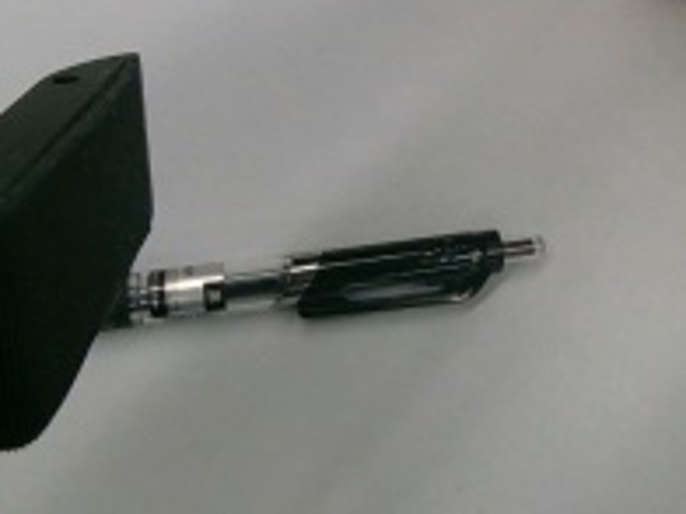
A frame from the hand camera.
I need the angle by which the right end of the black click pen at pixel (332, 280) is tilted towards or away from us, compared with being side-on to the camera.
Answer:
7° away from us
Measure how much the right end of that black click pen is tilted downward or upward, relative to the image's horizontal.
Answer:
6° upward
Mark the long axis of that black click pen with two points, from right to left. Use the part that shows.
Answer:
(546, 258) and (109, 303)
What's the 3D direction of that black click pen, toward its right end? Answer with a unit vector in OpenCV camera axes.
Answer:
[0.99, -0.09, 0.13]
